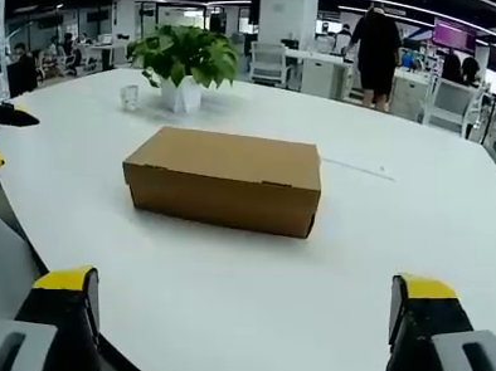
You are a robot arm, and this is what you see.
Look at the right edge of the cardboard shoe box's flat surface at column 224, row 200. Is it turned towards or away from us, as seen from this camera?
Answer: towards
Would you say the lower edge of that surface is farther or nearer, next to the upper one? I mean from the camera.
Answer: farther
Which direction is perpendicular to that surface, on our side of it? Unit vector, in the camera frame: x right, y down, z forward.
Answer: x=-0.18, y=0.56, z=-0.81
